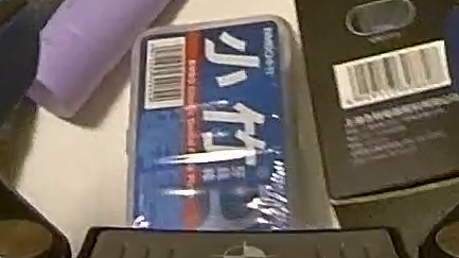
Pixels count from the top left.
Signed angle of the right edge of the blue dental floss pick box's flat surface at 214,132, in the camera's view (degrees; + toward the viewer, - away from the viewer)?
15
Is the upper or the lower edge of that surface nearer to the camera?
lower
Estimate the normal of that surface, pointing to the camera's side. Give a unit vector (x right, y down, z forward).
(-0.23, -0.38, -0.90)
